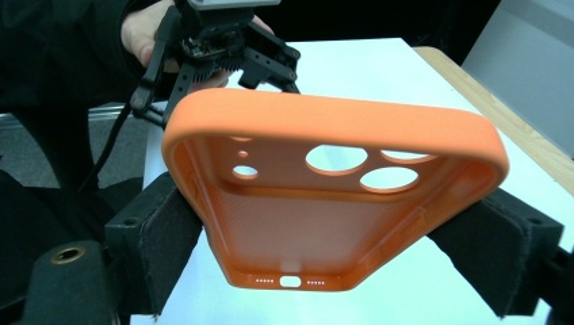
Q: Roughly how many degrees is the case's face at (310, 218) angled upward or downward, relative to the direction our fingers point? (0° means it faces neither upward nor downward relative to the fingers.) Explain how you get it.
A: Normal (right, down, forward): (-0.04, 0.81, -0.58)
Fingers: (-0.01, -0.31, 0.95)
Result: 36 degrees downward
